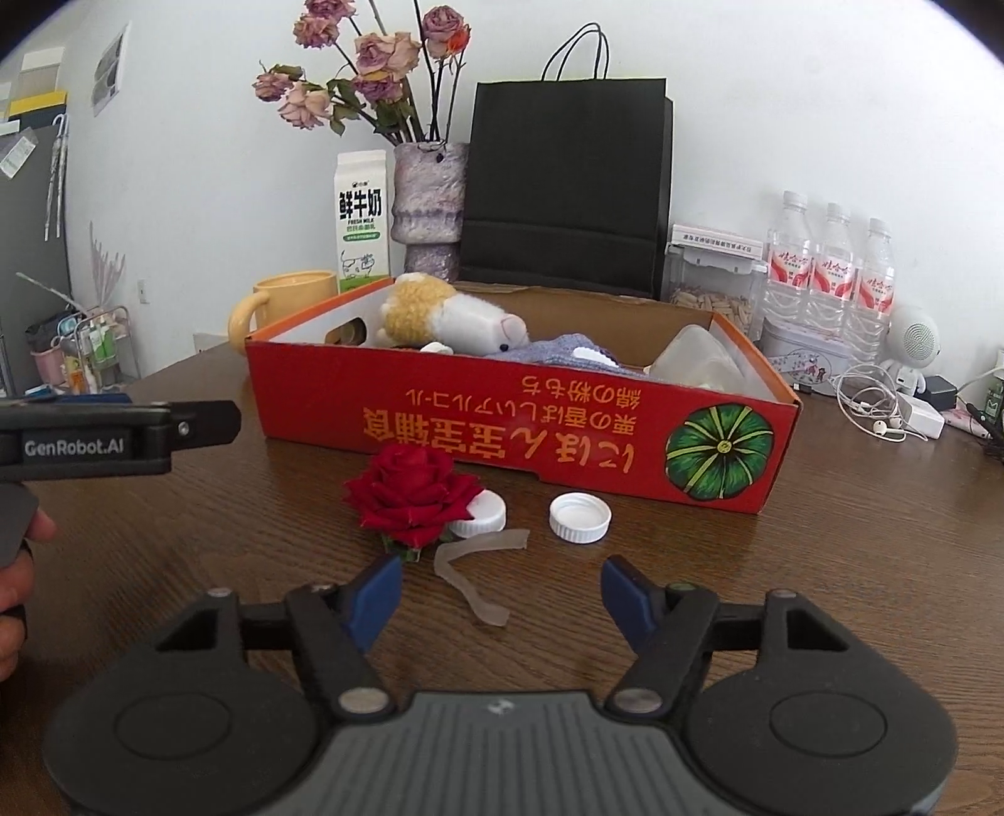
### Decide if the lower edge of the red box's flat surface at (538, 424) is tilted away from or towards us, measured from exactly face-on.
Away

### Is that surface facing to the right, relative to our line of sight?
No

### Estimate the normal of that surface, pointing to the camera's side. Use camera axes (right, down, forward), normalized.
[-0.22, 0.44, -0.87]

